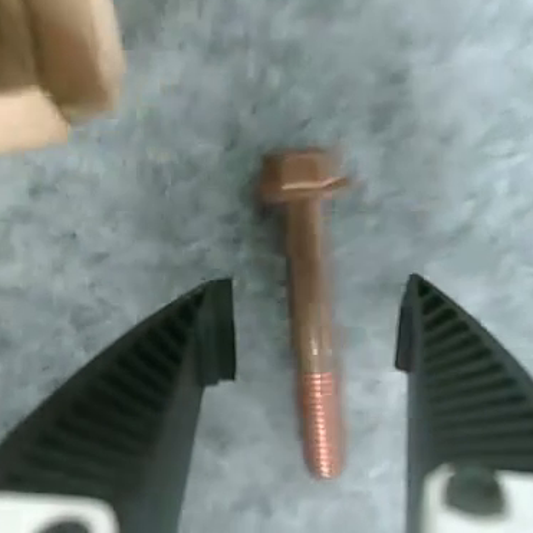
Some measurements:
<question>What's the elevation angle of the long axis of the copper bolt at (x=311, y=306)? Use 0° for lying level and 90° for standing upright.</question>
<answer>2 deg</answer>
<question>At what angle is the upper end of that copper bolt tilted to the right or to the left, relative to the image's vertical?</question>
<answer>5 deg to the left</answer>
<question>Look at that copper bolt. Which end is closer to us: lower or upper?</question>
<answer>the upper end</answer>
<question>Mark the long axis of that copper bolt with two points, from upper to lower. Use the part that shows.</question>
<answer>(x=297, y=150) and (x=327, y=478)</answer>
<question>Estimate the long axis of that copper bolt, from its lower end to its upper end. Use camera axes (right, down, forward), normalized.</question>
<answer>x=-0.10, y=-0.97, z=-0.24</answer>
